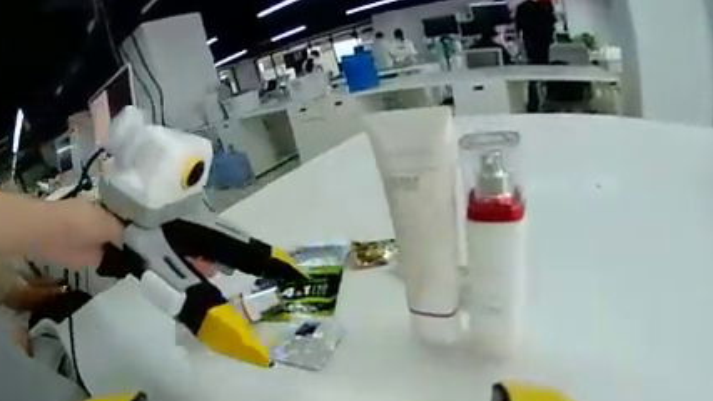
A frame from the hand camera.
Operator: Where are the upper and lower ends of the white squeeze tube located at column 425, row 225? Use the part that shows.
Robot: column 409, row 108 and column 433, row 343
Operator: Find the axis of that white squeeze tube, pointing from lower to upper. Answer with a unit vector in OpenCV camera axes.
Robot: x=-0.18, y=-0.93, z=-0.33
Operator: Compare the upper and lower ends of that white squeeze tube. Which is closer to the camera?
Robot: upper
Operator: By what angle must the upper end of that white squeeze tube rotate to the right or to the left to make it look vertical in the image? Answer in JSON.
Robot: {"turn": "right", "degrees": 6}
